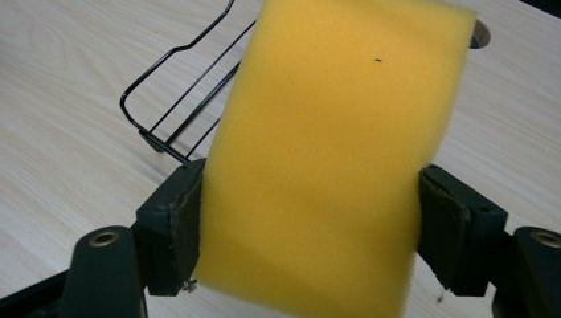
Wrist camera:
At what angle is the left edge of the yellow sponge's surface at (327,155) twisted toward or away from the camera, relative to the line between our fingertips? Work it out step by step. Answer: Normal (right, down, forward): [0.00, -0.05, -1.00]
Line between the fingertips: [1.00, 0.01, 0.01]
Result: Away from the camera by 1°.
